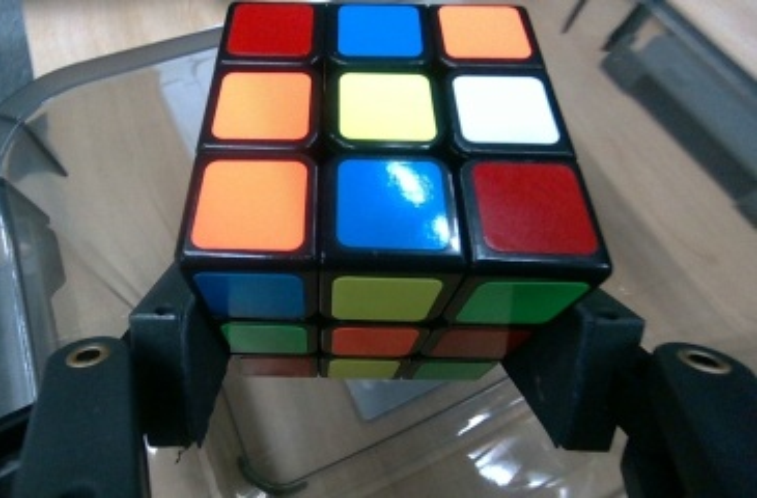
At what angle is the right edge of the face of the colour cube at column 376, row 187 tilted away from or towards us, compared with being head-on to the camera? away by 6 degrees
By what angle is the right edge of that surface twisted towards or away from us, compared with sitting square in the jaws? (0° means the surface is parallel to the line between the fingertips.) towards by 2 degrees
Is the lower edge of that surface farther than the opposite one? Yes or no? no
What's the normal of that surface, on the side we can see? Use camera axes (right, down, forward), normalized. (0.09, -0.44, -0.89)
